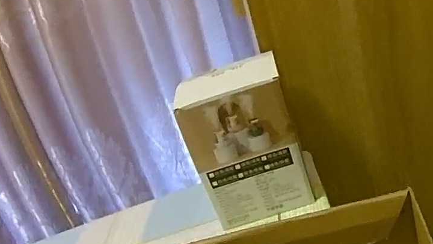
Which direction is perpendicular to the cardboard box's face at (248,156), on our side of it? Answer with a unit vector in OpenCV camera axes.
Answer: [-0.04, 0.37, -0.93]
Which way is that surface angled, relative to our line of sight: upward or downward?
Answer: down
